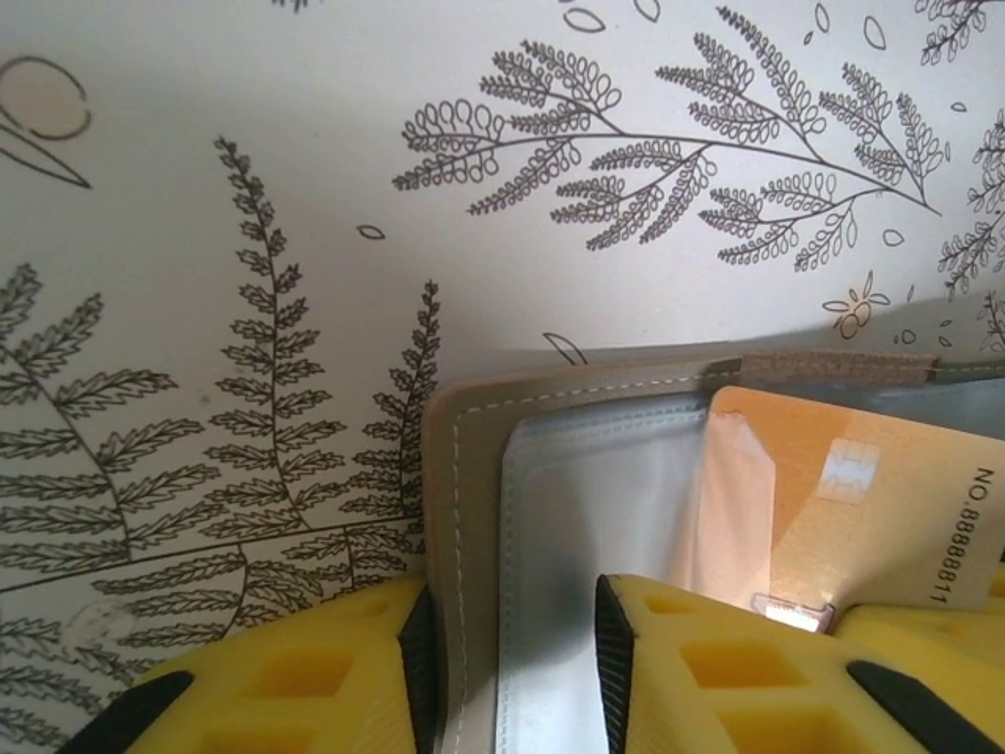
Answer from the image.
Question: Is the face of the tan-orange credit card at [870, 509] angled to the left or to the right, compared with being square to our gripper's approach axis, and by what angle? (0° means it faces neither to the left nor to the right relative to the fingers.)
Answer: Left by 7 degrees

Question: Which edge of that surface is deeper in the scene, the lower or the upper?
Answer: Lower

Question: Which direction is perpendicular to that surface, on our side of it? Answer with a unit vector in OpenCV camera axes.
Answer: (-0.14, 0.26, -0.95)

